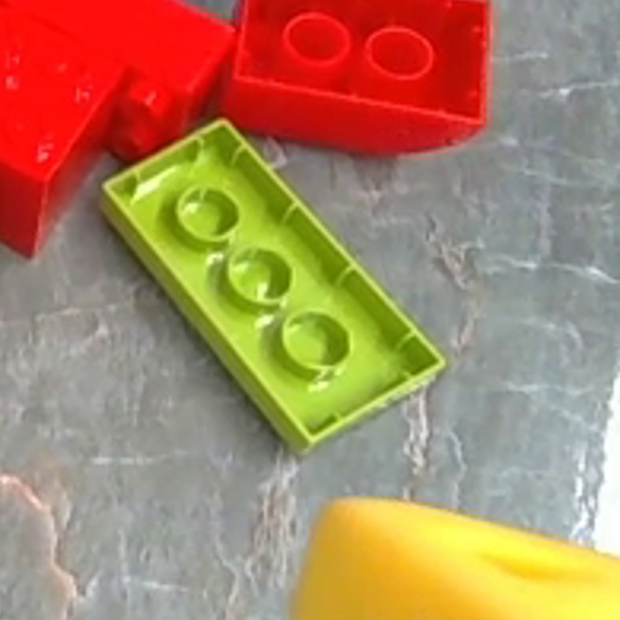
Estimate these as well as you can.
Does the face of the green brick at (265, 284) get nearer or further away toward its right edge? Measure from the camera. further away
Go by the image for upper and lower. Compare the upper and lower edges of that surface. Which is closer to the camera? lower
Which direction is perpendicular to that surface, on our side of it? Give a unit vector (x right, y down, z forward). (0.29, -0.35, -0.89)
